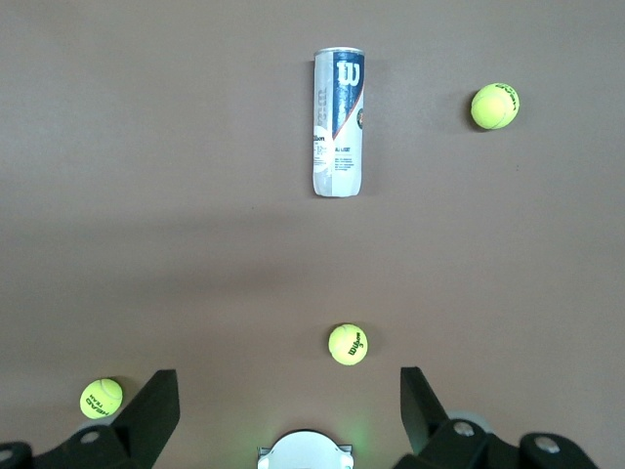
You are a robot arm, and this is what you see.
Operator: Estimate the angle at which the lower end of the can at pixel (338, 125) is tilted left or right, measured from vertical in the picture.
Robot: 2 deg left
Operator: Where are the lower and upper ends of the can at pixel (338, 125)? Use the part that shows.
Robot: (335, 196) and (341, 47)
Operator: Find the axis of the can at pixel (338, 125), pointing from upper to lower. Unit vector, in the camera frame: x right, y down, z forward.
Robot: x=-0.03, y=0.98, z=0.22
